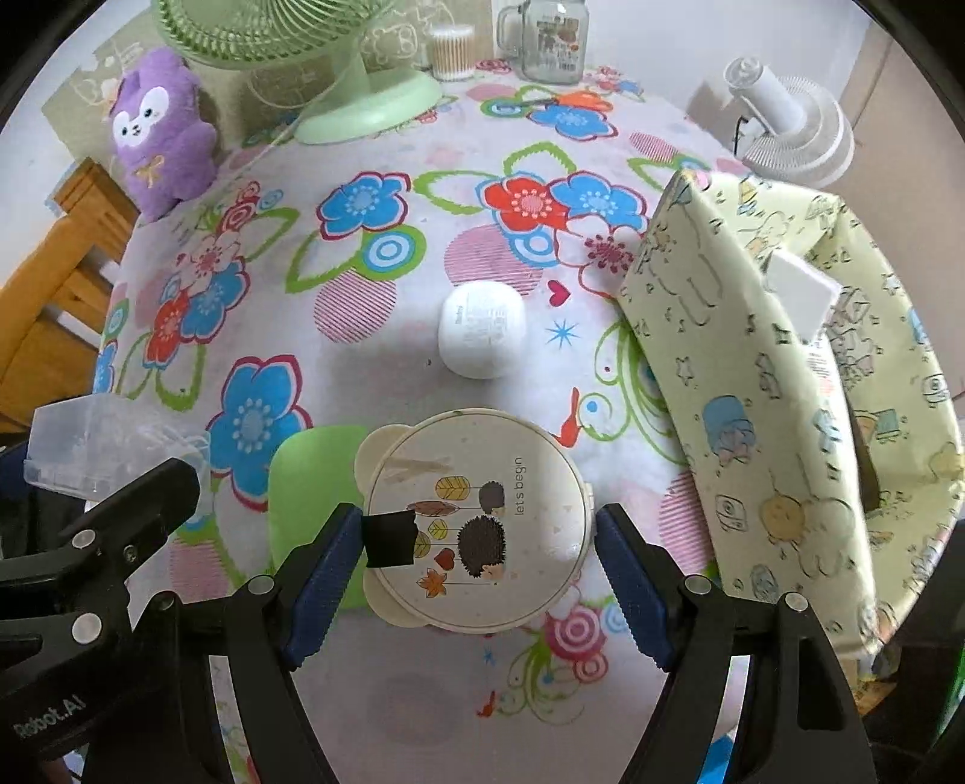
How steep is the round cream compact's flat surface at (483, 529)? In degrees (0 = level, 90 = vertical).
3 deg
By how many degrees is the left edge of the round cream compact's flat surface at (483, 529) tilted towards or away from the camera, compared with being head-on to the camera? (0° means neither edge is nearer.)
away by 4 deg
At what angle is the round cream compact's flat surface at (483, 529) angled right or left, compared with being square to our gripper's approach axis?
left by 5 deg
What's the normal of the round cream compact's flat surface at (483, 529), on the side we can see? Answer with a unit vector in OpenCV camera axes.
[-0.06, -0.32, -0.95]
